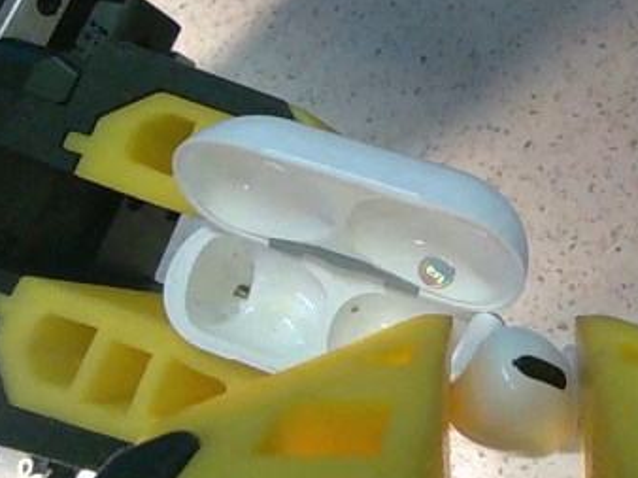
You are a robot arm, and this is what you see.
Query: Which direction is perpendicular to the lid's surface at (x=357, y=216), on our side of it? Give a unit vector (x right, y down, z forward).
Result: [-0.43, 0.68, -0.60]
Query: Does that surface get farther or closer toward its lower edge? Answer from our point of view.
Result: farther
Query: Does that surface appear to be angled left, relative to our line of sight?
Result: yes
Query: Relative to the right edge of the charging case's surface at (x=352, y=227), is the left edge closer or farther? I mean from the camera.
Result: farther
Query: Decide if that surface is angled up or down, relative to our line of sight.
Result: down
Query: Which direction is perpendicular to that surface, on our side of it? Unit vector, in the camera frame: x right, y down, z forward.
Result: [-0.43, 0.66, -0.62]
